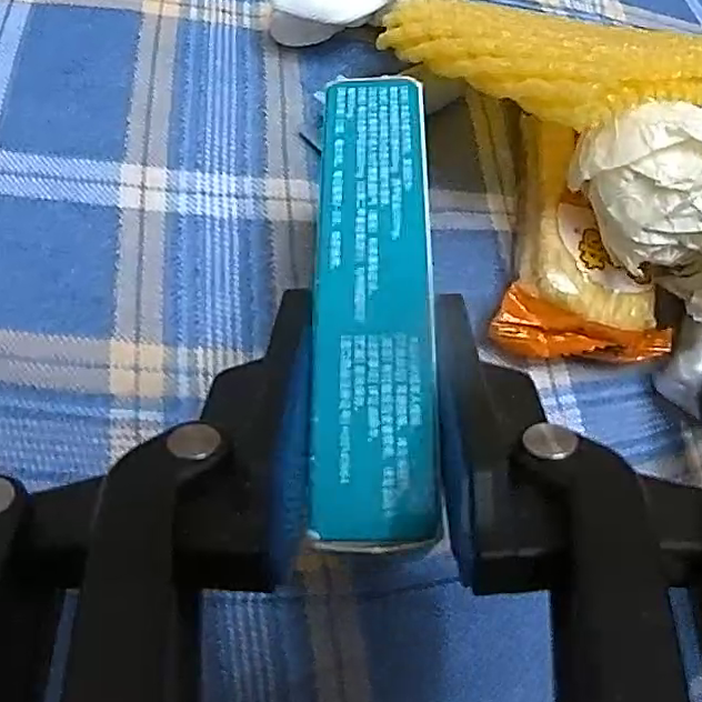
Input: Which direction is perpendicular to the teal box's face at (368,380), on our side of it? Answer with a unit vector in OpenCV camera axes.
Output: [-0.01, -0.35, -0.94]
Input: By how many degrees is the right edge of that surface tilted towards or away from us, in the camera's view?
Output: 1 deg away from us
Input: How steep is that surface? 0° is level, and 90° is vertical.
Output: 17 deg
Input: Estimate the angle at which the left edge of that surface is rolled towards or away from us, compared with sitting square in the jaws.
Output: 1 deg towards us
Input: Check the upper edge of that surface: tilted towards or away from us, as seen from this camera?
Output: away from us
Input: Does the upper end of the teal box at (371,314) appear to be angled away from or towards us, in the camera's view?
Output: away from us
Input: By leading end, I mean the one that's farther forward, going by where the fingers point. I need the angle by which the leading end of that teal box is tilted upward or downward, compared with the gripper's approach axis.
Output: 36 deg upward
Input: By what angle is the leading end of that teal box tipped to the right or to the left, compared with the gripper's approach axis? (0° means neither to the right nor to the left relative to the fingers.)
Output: 2 deg to the right
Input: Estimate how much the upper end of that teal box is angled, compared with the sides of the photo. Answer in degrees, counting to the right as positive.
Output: 2
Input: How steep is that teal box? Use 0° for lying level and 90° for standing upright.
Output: 0 deg
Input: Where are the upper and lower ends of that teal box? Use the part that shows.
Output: (379,76) and (364,550)
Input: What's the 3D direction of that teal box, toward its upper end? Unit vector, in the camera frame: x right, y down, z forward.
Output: [0.04, -0.94, 0.35]
